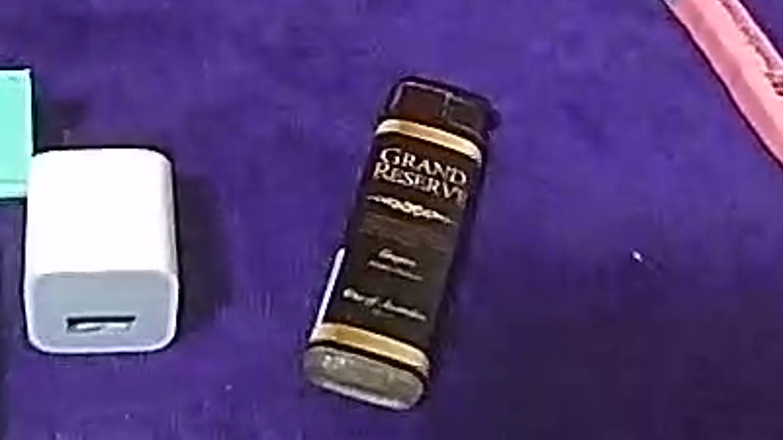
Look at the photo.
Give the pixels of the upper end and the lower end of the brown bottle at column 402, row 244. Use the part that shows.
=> column 449, row 85 and column 355, row 403
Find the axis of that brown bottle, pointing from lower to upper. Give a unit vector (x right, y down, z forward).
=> x=0.22, y=-0.73, z=0.64
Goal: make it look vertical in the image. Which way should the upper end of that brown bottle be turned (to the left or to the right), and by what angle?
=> Turn it left by 16°
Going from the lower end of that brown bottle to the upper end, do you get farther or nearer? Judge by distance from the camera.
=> Farther
